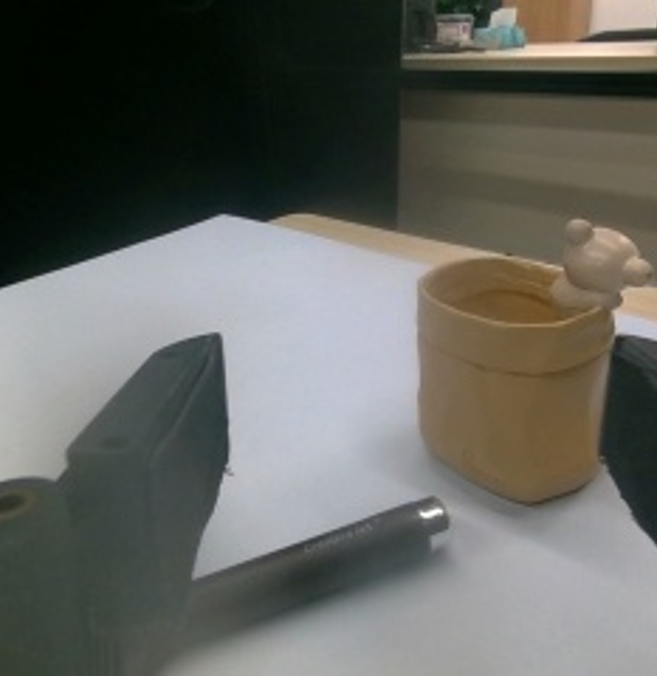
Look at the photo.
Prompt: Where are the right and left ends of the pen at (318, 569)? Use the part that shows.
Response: (449, 520) and (176, 622)

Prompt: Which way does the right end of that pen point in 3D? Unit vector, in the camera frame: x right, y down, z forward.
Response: [0.95, -0.28, 0.17]

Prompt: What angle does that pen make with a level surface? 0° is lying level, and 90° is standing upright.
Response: 5°

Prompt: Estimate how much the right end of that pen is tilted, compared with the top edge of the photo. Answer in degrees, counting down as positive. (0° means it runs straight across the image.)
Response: -21

